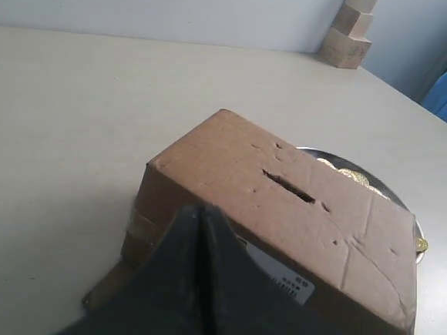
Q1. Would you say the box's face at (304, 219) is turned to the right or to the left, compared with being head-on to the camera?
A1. To the right.

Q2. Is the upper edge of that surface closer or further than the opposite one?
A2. Further.

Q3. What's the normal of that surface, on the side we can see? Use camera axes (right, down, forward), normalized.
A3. (0.35, -0.74, -0.58)

